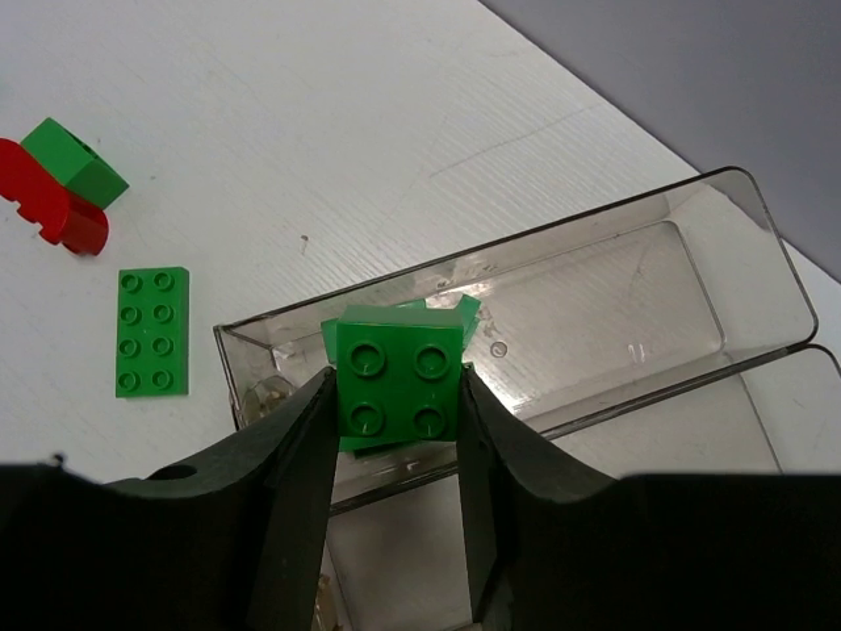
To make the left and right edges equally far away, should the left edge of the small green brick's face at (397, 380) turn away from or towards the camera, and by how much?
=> 0°.
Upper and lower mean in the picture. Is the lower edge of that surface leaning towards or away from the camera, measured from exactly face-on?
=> Away.
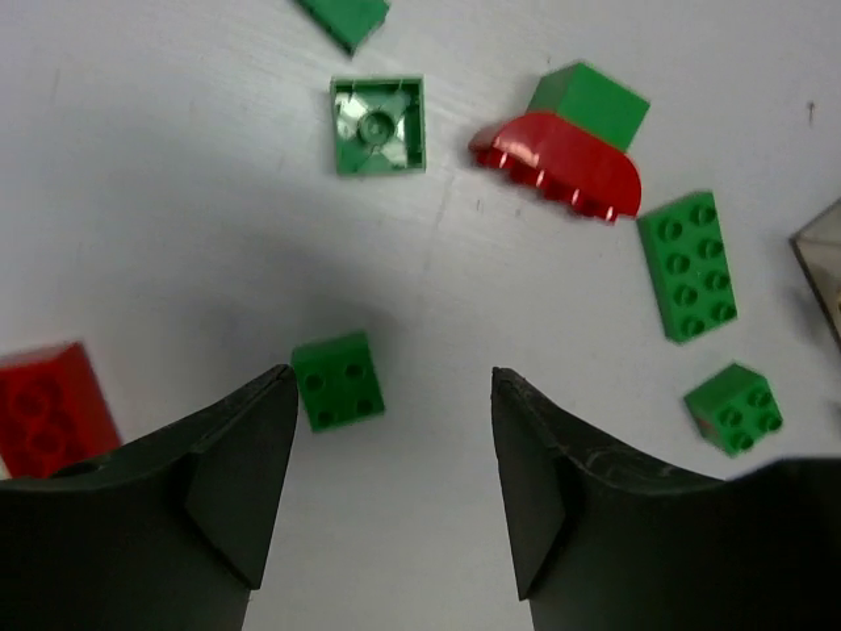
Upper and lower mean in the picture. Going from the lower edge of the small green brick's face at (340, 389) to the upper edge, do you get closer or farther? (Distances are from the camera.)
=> Closer.
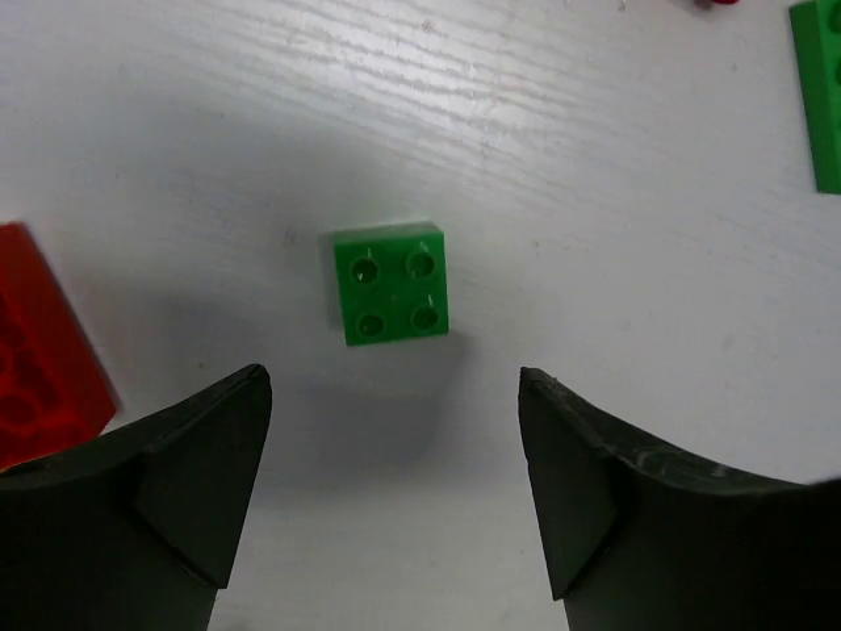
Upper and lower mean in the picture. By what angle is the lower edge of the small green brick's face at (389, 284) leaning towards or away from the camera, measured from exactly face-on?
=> Away by 16°.
